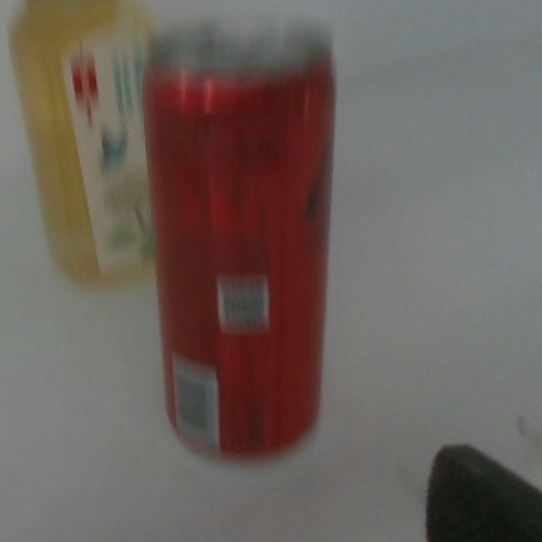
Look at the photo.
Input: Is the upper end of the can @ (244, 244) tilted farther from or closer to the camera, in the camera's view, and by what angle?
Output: 31° closer
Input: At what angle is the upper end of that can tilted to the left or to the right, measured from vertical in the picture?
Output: 1° right
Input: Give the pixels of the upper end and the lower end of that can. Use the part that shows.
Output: (248, 21) and (241, 457)
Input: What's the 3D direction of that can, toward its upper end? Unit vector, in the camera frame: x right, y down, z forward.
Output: [0.03, -0.86, -0.52]
